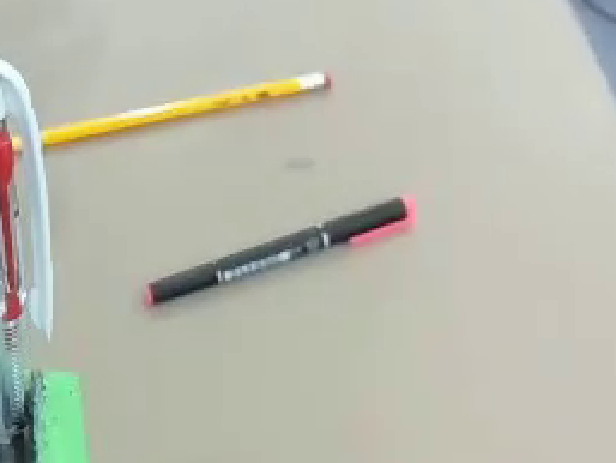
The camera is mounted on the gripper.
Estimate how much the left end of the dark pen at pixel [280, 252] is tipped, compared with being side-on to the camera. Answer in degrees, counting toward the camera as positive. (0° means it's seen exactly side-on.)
15
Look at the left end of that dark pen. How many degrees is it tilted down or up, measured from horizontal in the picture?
down by 18 degrees
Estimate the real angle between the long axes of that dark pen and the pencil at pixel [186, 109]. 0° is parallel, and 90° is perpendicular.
6 degrees
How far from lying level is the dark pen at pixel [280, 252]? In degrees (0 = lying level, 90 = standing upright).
0 degrees
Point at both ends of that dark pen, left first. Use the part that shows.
[145, 295] and [415, 208]
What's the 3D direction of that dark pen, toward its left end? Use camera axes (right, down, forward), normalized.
(-0.91, 0.29, -0.29)
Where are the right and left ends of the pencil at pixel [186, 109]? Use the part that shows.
[330, 80] and [43, 139]
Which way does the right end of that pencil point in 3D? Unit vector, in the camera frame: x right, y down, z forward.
(0.95, -0.20, 0.23)
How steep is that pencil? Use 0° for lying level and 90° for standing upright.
0 degrees
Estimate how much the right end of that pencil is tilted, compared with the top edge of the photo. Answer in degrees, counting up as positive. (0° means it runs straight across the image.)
12
